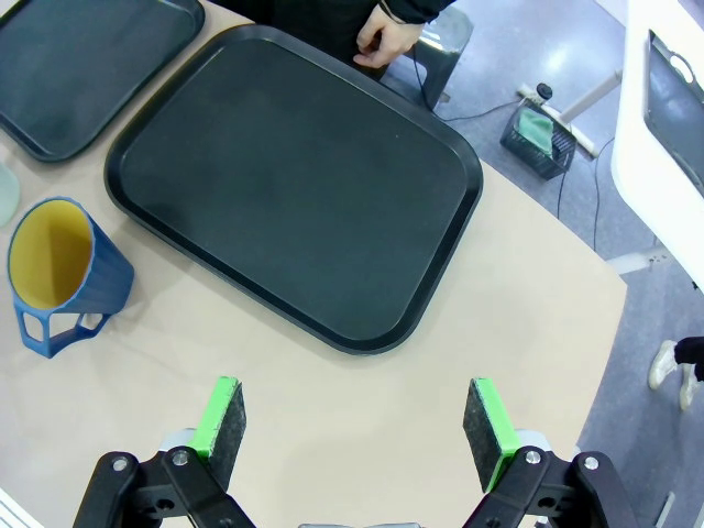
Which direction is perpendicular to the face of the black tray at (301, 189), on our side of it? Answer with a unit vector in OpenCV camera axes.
(0.21, -0.20, -0.96)

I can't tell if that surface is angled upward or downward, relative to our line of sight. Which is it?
upward

